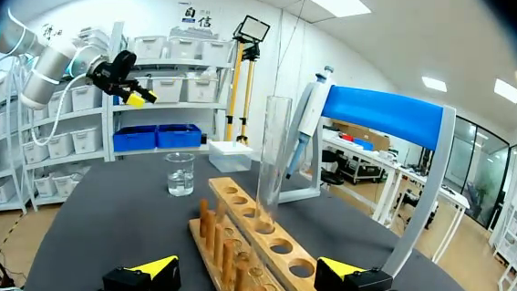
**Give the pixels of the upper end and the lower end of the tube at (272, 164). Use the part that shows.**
(278, 96) and (263, 232)

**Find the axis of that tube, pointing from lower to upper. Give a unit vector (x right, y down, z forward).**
x=0.08, y=-0.97, z=-0.23

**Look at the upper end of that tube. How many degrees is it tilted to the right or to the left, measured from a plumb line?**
2° left.

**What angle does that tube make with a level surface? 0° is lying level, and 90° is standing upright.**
87°.

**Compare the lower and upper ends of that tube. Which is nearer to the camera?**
Upper.

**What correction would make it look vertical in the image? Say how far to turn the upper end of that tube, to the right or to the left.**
Turn it 6° left.

